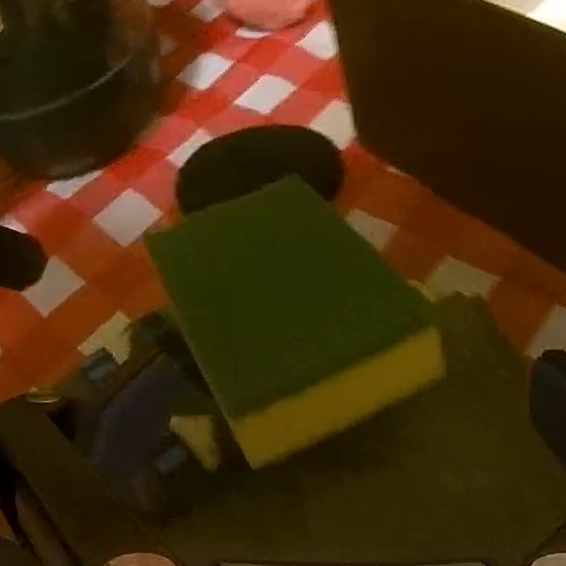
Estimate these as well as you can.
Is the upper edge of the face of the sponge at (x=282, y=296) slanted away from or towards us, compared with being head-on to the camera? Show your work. Normal (right, down, forward): x=-0.25, y=-0.74, z=-0.63
Result: away from us
